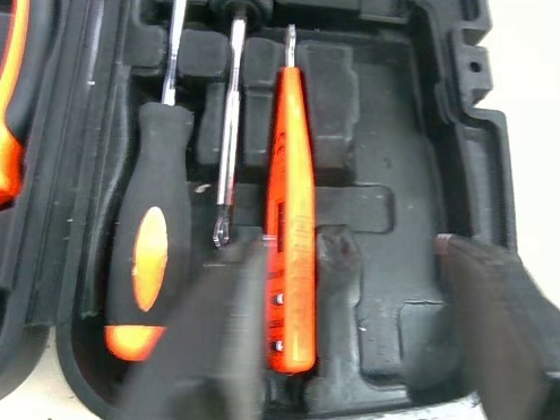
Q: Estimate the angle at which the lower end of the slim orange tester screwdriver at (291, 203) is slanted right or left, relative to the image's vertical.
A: 0 degrees
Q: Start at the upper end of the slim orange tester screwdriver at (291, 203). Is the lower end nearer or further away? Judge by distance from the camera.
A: nearer
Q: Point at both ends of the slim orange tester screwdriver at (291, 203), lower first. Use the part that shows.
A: (291, 374) and (291, 25)
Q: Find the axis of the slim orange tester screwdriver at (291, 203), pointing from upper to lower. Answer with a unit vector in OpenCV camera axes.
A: (-0.01, 0.94, -0.34)
